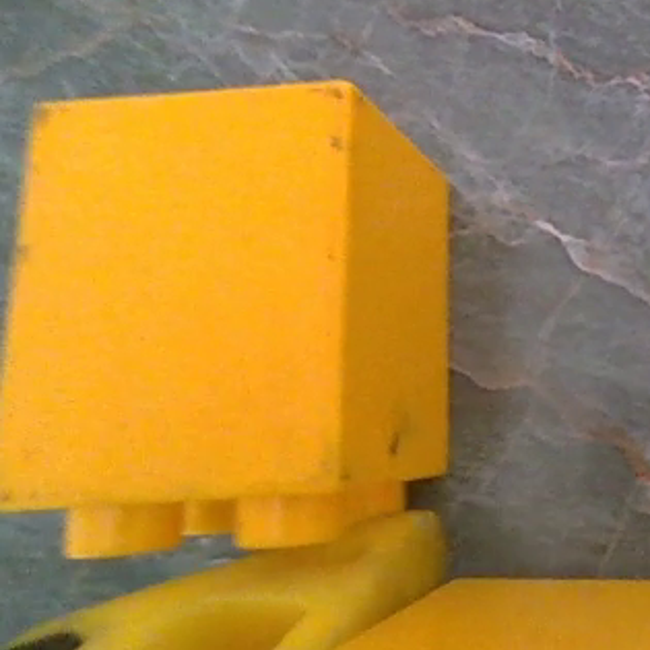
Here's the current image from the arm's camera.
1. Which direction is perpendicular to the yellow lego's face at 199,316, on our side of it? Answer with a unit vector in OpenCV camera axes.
(-0.42, -0.16, -0.89)
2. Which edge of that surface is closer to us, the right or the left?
right
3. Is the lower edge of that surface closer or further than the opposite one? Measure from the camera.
closer
